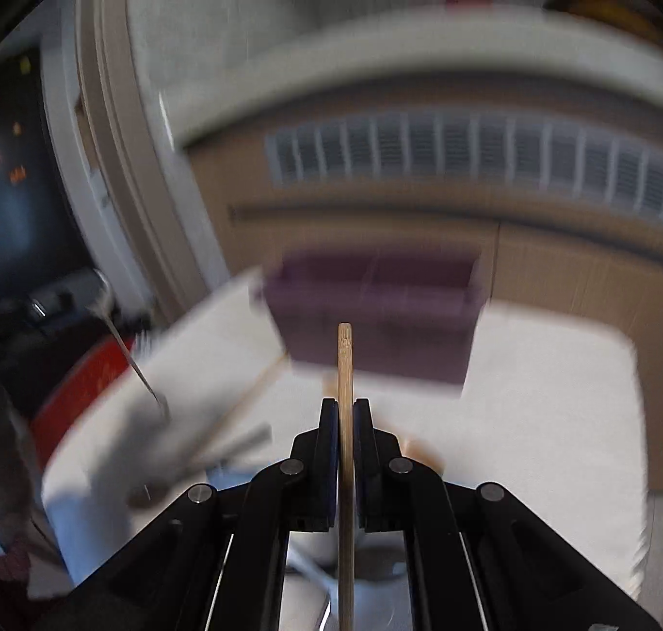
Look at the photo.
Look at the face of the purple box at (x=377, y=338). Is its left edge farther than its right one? yes
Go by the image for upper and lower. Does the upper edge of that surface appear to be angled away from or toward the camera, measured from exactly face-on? toward
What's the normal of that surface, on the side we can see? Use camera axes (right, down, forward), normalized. x=-0.34, y=0.68, z=-0.65
